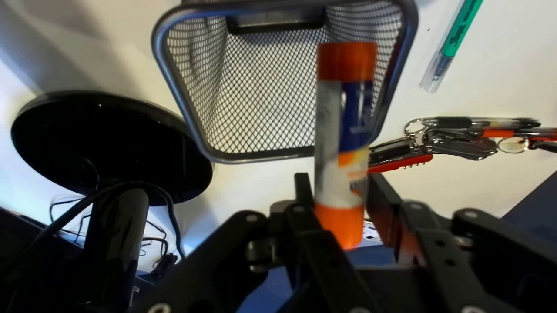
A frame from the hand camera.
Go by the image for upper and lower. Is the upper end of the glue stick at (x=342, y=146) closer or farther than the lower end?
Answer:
Closer
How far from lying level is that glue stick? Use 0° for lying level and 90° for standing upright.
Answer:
37°
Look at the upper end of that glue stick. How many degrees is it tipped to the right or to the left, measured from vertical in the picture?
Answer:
1° right
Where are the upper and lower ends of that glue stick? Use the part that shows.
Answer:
(x=345, y=41) and (x=340, y=248)
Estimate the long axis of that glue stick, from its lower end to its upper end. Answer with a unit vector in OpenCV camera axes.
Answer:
[-0.04, -0.94, -0.33]
